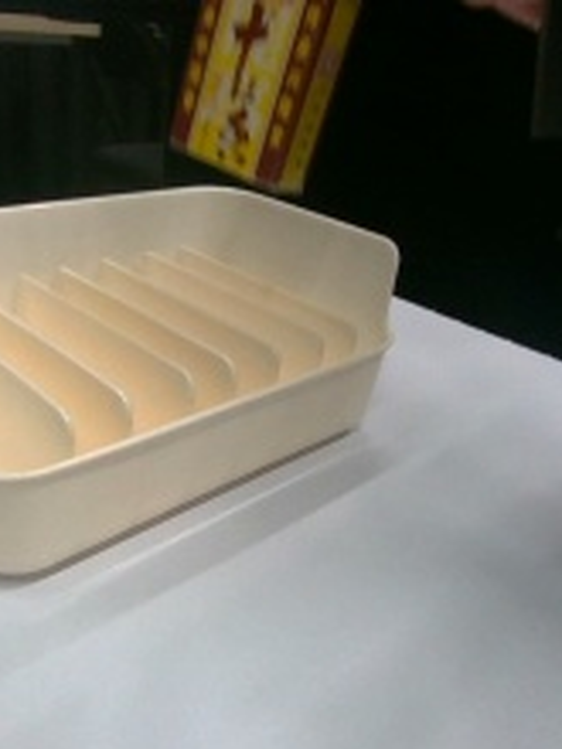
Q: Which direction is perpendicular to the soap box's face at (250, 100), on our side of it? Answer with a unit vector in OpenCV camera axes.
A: x=-0.59, y=0.13, z=-0.80
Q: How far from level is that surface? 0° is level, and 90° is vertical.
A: 82 degrees.
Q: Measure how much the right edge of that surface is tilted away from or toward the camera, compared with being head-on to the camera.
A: 39 degrees toward the camera.
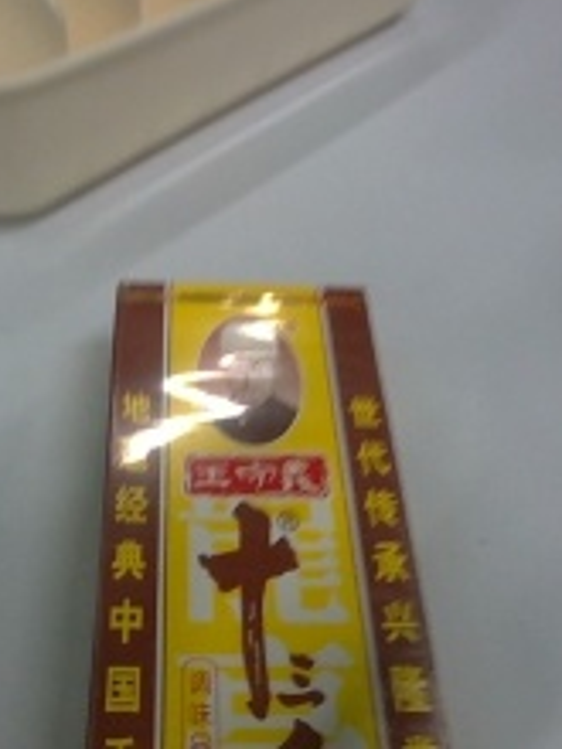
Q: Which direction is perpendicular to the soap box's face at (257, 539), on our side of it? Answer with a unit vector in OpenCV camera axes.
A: x=0.14, y=-0.57, z=-0.81
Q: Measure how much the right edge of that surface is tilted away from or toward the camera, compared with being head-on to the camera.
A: 7 degrees away from the camera.
